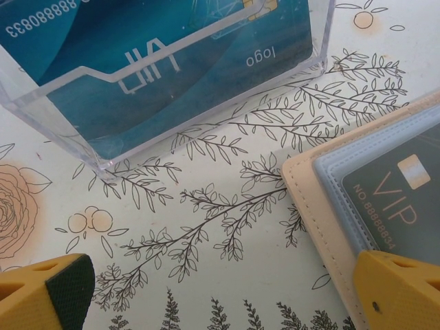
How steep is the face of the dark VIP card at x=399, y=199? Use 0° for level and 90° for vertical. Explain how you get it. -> Normal (right, down, forward): [-0.03, -0.12, -0.99]
Up: [-0.04, -0.13, -0.99]
Result: 1 deg
